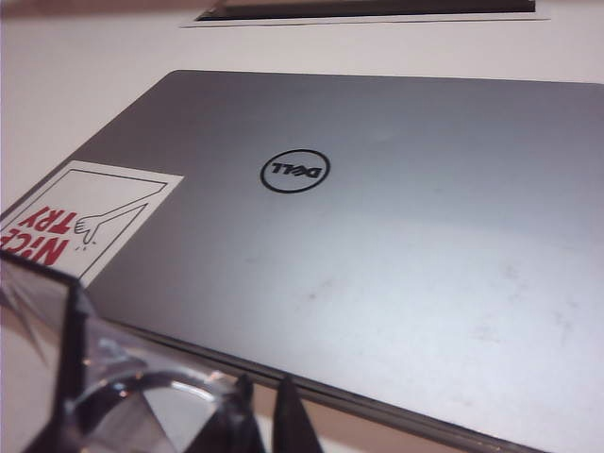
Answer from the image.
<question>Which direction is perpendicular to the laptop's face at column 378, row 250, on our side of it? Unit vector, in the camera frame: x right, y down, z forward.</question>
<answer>x=-0.16, y=-0.70, z=-0.70</answer>
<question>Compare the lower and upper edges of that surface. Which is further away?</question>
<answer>upper</answer>
